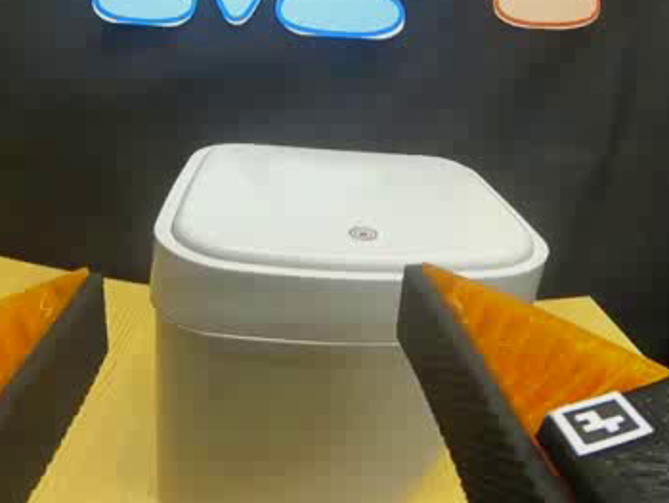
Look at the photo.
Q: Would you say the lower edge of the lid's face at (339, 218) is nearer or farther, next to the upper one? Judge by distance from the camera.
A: nearer
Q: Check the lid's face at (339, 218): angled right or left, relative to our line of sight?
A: right
